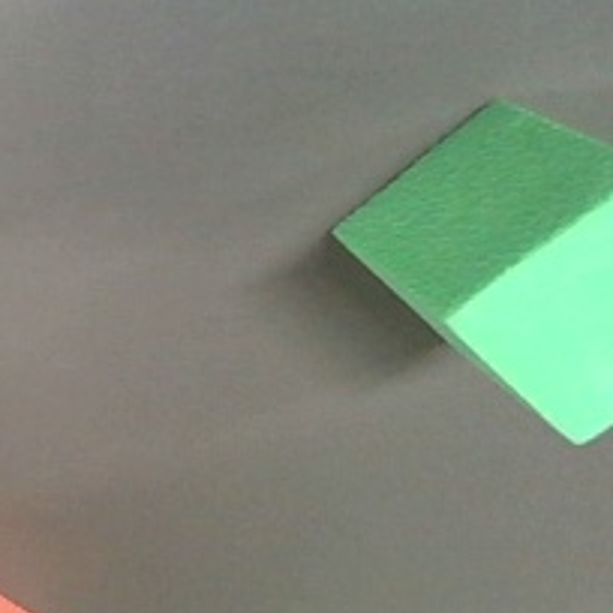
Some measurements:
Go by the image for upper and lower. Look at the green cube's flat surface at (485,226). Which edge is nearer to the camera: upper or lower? lower
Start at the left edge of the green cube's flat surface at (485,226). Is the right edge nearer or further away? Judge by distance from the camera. nearer
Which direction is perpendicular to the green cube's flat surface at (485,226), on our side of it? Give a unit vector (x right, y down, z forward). x=-0.51, y=-0.59, z=-0.62
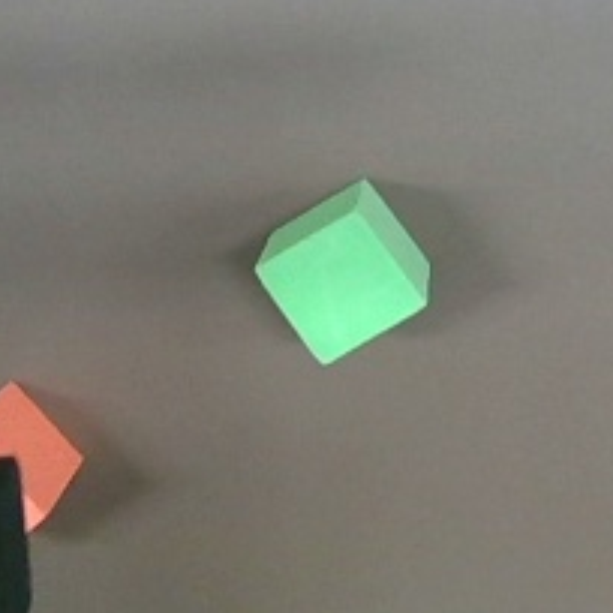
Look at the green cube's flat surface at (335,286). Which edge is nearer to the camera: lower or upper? upper
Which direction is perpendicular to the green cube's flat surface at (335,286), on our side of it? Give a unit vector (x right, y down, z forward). x=-0.14, y=0.35, z=-0.93
